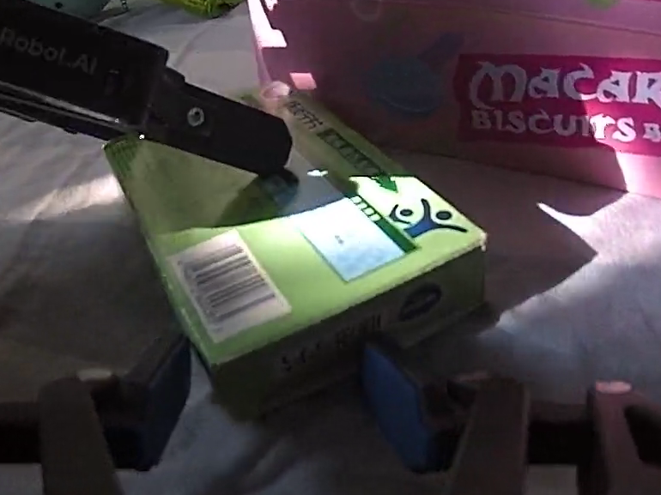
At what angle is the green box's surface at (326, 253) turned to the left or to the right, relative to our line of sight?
Right by 2°
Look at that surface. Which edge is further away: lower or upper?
Upper
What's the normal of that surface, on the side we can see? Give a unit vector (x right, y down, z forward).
[0.02, -0.84, -0.54]
